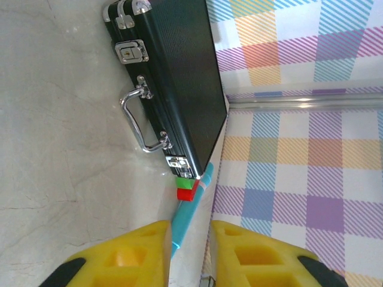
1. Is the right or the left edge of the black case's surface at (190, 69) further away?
The right edge
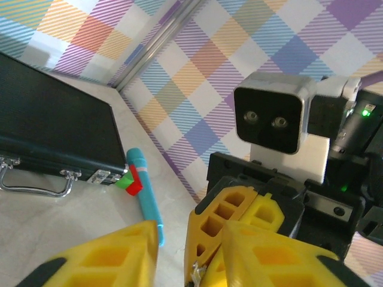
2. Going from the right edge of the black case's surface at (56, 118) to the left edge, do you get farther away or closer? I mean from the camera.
Closer
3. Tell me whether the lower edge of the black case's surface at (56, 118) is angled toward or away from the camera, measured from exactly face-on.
Toward the camera
